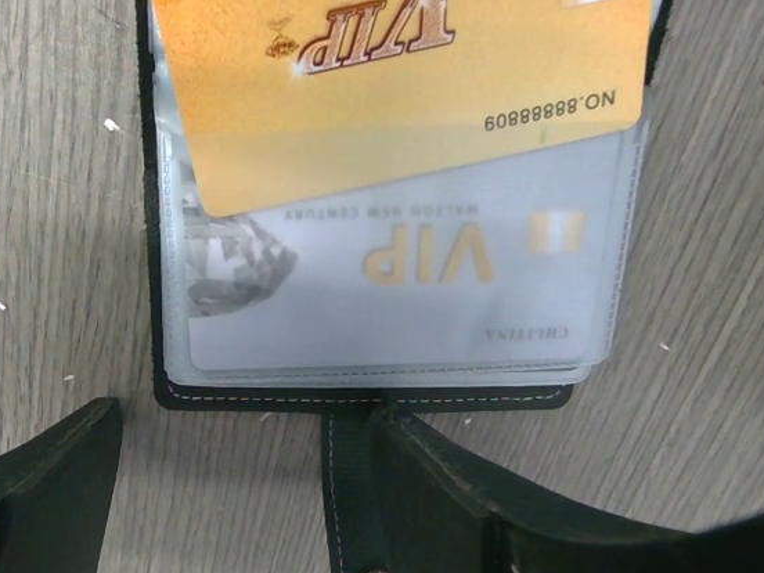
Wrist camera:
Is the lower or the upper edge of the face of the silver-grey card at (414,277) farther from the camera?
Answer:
Lower.
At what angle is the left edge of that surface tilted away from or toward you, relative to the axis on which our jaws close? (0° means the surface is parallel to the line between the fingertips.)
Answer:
2 degrees toward.
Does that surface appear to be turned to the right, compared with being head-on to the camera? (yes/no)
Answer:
Yes.
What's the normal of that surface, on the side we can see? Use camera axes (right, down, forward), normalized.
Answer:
(0.23, 0.28, -0.93)
